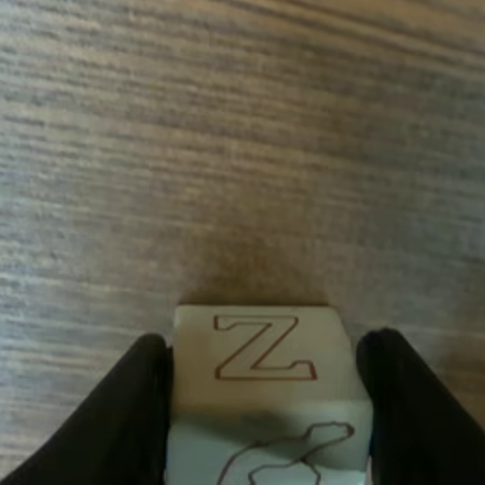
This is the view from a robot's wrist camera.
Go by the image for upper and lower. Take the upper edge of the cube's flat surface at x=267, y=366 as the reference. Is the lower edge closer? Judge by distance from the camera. yes
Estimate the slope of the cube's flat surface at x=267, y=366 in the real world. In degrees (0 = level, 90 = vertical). 87 degrees
